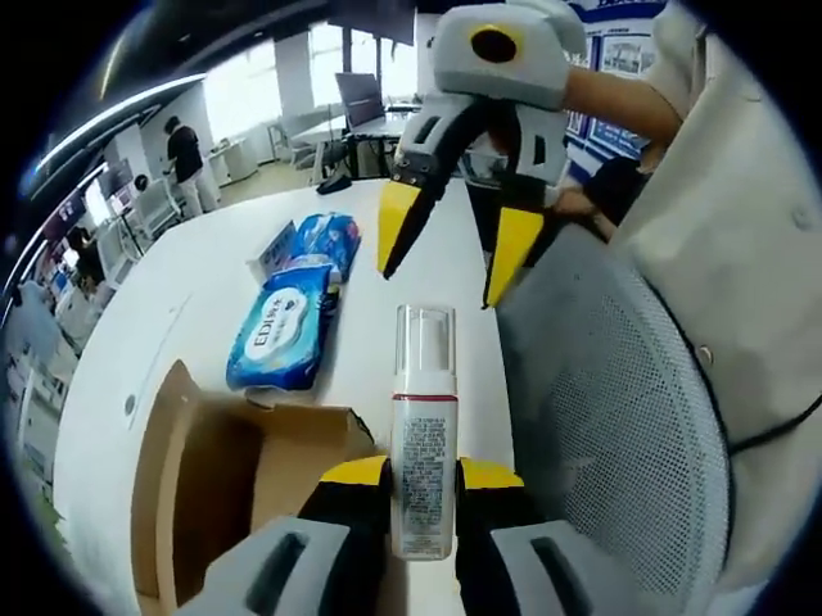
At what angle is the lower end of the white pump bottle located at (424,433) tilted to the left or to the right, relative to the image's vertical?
0°.
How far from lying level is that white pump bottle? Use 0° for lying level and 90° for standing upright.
20°.
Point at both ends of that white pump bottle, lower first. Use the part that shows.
(425,560) and (424,304)
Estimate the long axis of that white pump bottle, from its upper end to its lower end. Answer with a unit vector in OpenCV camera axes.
x=-0.01, y=0.92, z=-0.38
